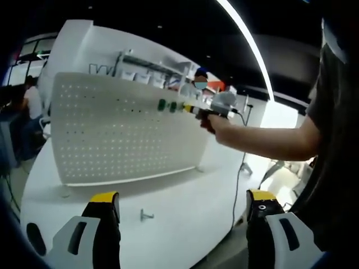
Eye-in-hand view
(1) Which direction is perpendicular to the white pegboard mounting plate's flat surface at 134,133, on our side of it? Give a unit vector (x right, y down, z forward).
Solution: [0.61, 0.36, -0.70]
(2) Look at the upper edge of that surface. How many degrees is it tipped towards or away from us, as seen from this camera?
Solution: 21 deg towards
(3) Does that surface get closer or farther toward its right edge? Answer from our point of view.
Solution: farther
